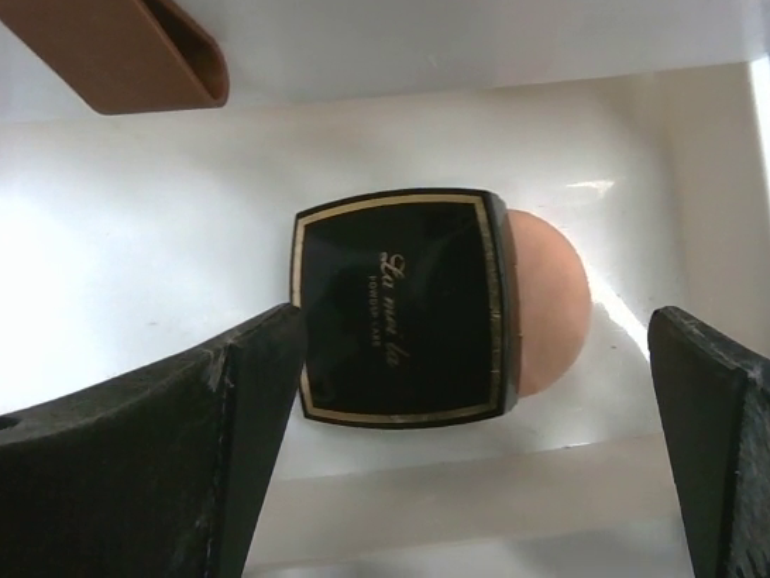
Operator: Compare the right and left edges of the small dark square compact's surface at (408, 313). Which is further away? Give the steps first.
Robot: Normal (right, down, forward): x=-0.32, y=-0.02, z=-0.95
Result: The left edge.
